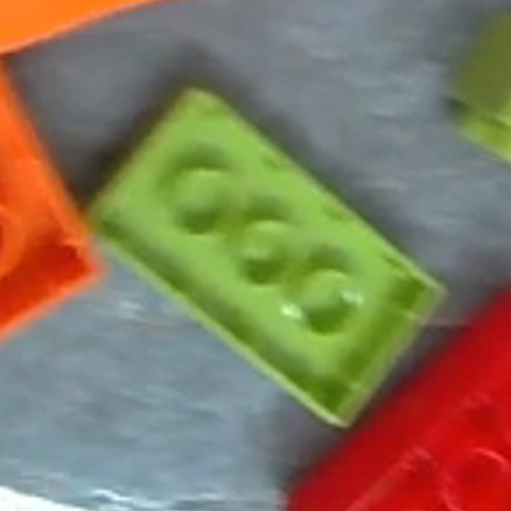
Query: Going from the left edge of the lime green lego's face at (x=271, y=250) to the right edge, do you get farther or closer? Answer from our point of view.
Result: farther
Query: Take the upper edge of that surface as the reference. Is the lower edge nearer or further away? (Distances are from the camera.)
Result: further away
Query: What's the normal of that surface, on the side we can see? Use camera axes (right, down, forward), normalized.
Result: [0.22, 0.32, -0.92]
